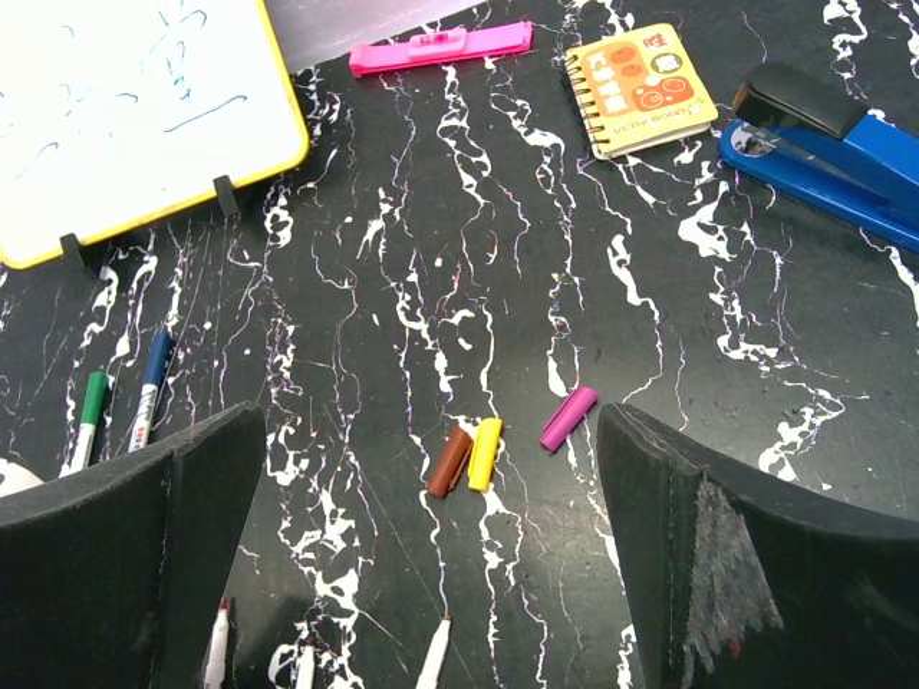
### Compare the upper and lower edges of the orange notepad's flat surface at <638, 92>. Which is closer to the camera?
Lower.

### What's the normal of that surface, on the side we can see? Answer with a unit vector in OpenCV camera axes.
[-0.25, -0.39, -0.88]

